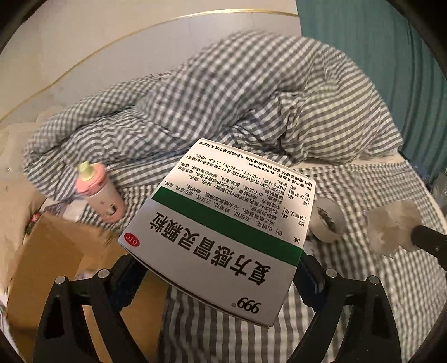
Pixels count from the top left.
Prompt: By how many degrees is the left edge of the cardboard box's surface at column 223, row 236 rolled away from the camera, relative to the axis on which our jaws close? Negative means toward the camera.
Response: -1

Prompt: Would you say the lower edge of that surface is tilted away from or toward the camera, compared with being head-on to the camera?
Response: Toward the camera

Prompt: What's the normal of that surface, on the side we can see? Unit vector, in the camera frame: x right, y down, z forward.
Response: (0.06, -0.55, -0.83)

